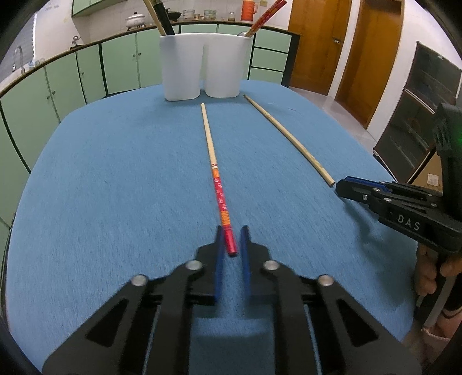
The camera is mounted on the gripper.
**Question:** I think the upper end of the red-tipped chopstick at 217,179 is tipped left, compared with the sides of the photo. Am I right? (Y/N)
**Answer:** Y

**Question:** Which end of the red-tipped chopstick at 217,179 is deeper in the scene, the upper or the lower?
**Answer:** Upper

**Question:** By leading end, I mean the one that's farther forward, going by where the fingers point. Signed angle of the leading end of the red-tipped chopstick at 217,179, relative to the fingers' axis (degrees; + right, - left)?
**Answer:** -14

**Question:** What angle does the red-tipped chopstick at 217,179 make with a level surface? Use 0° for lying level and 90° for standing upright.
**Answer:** 0°

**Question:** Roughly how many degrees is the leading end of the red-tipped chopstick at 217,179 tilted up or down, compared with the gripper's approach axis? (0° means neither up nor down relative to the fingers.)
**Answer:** 36° up

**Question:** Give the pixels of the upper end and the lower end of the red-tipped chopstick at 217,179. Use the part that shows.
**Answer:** 202,103 and 233,256

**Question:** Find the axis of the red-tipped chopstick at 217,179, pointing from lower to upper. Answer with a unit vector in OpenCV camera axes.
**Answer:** x=-0.20, y=-0.76, z=0.62

